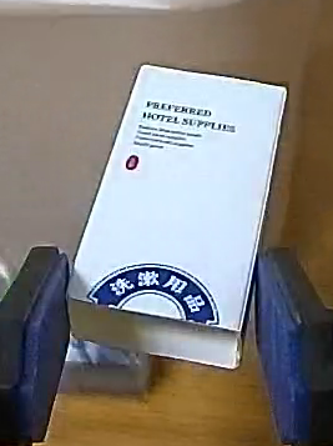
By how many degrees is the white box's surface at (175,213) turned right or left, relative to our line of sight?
1° left.

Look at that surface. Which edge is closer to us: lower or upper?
Lower.

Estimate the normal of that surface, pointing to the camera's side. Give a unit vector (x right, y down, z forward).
[-0.02, -0.60, -0.80]

